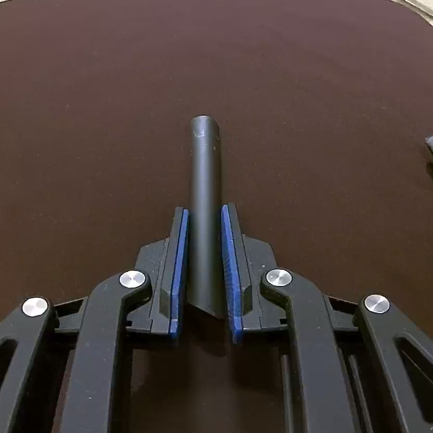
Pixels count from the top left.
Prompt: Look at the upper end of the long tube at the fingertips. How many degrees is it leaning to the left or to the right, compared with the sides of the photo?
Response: 0°.

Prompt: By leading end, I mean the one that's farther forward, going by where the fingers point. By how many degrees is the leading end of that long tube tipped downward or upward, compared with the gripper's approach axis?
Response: 31° up.

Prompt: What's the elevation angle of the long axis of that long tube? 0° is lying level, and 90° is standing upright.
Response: 3°.

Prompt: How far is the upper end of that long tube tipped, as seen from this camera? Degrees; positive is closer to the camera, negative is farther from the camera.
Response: -33

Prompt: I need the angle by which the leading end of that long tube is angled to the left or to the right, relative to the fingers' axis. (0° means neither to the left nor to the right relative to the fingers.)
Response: 1° right.

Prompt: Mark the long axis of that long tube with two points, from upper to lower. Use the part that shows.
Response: (205, 115) and (204, 319)

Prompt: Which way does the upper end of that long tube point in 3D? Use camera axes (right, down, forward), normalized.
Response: x=-0.02, y=-0.87, z=0.49

